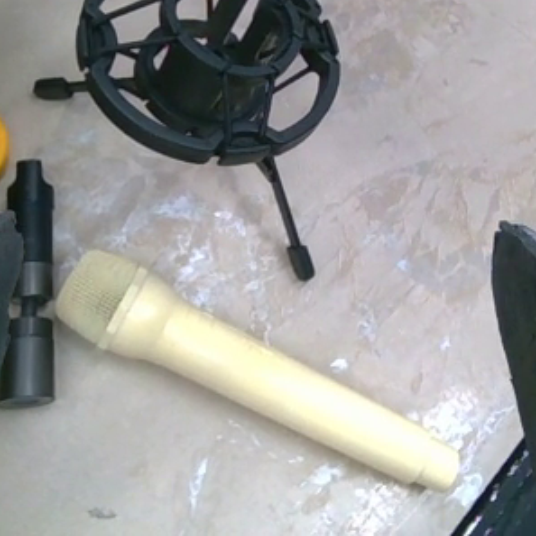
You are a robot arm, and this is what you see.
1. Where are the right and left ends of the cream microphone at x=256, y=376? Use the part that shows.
x=455, y=480 and x=69, y=277
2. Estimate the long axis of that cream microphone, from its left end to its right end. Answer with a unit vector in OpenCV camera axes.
(0.85, 0.47, 0.23)
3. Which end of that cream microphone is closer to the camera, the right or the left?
Left
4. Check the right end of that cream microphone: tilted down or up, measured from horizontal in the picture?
Down
